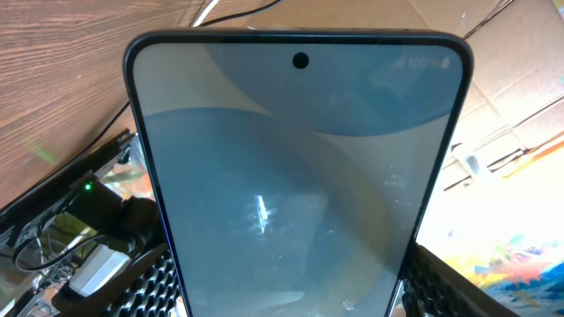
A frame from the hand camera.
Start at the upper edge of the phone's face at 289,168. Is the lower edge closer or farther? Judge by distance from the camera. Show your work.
Normal (right, down, forward): x=0.02, y=0.42, z=-0.91
Result: farther
